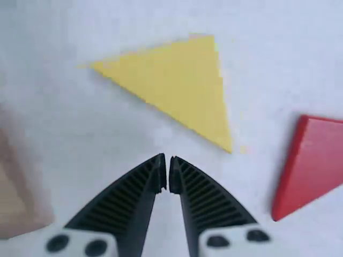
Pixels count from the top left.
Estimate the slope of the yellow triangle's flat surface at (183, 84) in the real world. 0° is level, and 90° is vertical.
1 degree
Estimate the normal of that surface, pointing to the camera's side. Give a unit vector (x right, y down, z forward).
[-0.04, 0.21, -0.98]
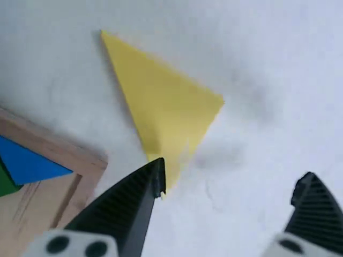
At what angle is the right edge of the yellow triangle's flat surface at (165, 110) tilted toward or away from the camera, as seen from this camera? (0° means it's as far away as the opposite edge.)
0 degrees
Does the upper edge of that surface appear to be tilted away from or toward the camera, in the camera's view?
toward the camera
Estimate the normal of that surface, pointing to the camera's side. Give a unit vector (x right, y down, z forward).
[0.02, 0.32, -0.95]
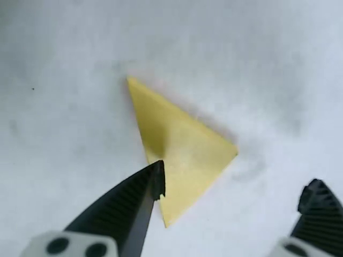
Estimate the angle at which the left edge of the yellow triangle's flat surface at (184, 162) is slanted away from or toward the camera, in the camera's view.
toward the camera by 3 degrees
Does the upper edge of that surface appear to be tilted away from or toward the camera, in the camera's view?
toward the camera
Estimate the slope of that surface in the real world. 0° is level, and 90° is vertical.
1 degree
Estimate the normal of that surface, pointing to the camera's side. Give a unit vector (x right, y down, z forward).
[-0.01, 0.42, -0.91]
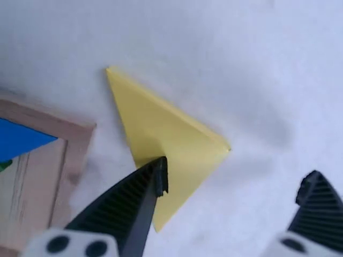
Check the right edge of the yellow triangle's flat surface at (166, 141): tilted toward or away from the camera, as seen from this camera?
toward the camera
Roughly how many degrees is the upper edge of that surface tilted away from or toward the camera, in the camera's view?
toward the camera by 29 degrees
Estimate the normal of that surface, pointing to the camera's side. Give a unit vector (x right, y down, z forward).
[-0.11, 0.44, -0.89]
